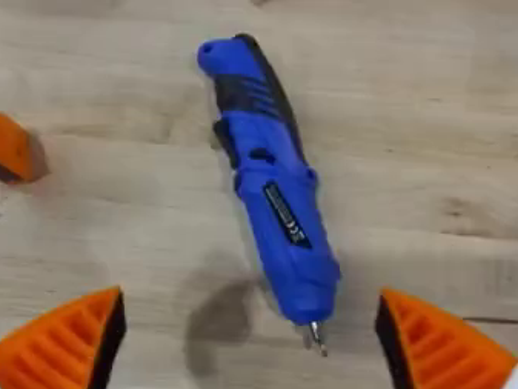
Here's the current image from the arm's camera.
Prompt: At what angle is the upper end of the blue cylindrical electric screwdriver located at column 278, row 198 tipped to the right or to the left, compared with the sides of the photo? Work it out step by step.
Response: Ends: upper column 231, row 34; lower column 323, row 354
Result: Left by 16°

